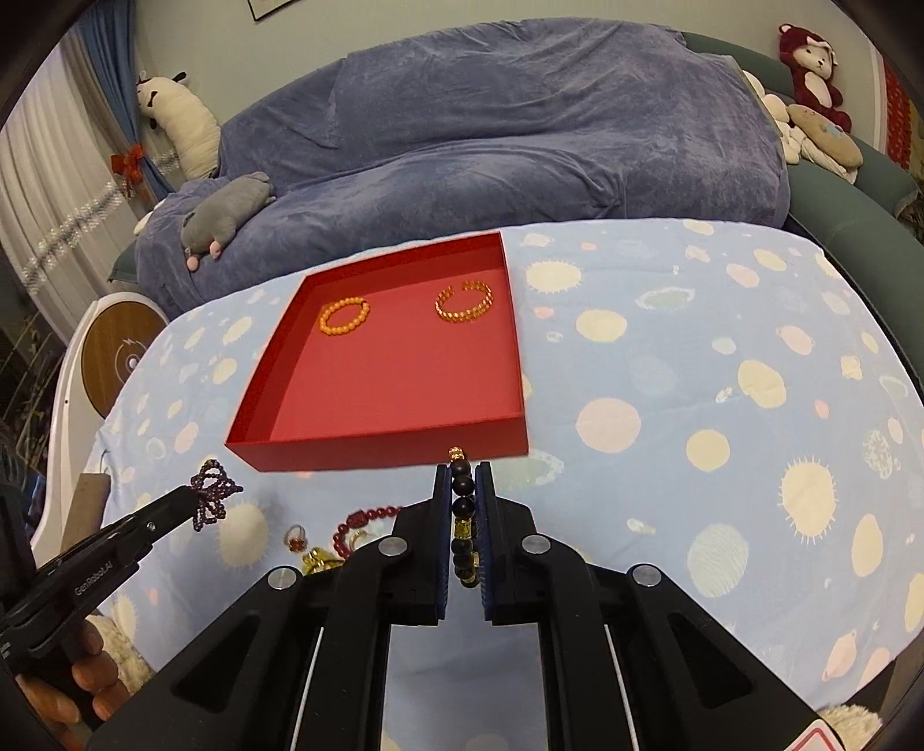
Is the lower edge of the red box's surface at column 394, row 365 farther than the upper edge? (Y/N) N
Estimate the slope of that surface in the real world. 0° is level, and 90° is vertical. 1°.
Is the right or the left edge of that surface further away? Left.
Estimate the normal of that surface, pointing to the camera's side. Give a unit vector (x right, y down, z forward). (-0.21, -0.63, -0.74)
